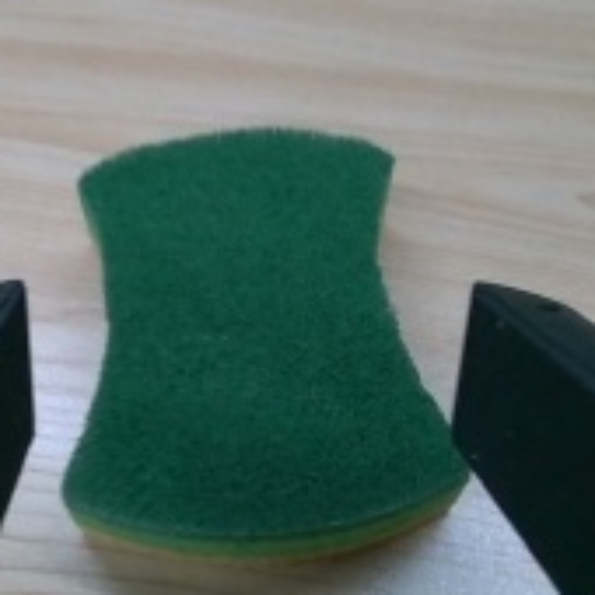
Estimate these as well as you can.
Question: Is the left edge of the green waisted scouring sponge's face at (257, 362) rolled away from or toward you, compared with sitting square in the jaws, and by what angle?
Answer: away by 5 deg

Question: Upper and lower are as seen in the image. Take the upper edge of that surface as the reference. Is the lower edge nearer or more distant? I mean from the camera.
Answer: nearer

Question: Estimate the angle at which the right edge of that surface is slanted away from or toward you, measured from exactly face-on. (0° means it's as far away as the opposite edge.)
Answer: 0 deg

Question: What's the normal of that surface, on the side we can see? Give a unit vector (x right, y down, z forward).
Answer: x=0.04, y=-0.53, z=-0.84

